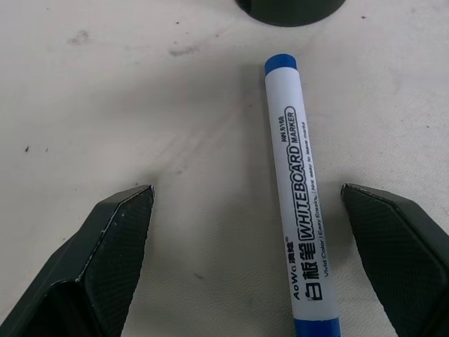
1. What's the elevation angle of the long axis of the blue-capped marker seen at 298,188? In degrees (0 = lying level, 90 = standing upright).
4°
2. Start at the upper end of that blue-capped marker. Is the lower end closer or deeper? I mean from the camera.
closer
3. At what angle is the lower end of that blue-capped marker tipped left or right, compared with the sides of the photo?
8° right
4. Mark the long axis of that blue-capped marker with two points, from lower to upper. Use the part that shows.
319,336 and 277,54
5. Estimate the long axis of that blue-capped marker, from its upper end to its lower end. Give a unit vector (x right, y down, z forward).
[0.06, 0.95, -0.32]
